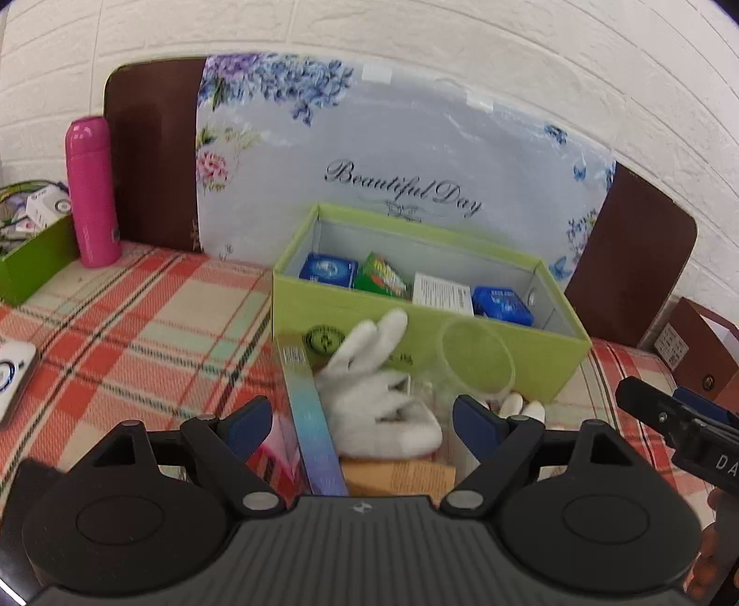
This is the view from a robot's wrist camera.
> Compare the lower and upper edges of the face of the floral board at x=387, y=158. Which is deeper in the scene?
Lower.
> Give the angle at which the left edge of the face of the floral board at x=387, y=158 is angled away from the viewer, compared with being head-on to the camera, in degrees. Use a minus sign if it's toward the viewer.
0
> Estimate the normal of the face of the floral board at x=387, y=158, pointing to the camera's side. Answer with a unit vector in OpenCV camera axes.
[-0.06, 0.56, -0.82]
